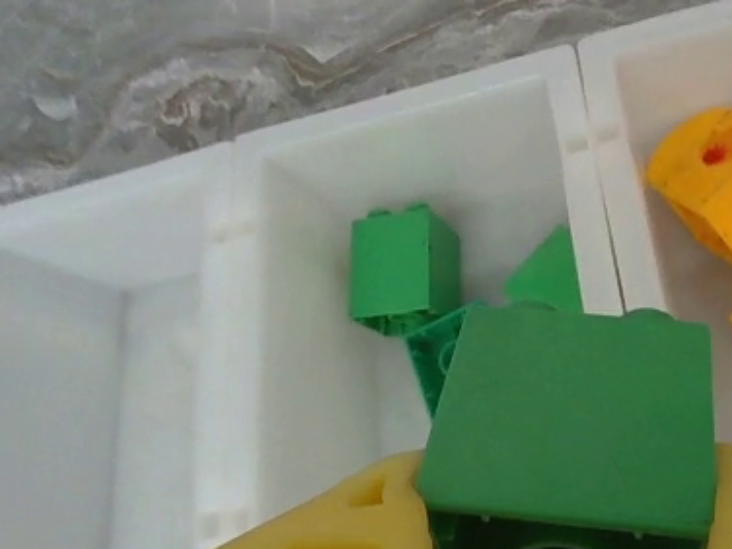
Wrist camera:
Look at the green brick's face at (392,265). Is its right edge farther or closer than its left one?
Closer
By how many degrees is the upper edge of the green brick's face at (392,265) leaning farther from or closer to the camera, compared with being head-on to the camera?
Farther by 21°
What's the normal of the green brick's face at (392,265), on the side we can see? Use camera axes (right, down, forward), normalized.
x=-0.43, y=-0.32, z=-0.84
